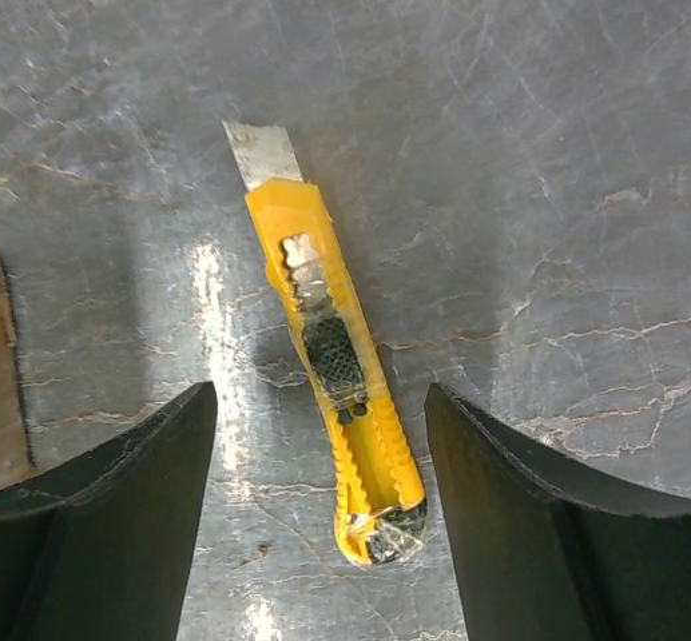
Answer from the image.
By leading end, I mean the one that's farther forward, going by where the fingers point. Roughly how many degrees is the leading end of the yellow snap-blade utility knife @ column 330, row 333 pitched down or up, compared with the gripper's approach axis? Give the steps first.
Ends: upper column 255, row 113; lower column 406, row 557
Axis, lower to upper (right, down, forward): [-0.31, -0.94, -0.15]
Fingers: [-0.03, -0.76, 0.65]
Result: 49° up
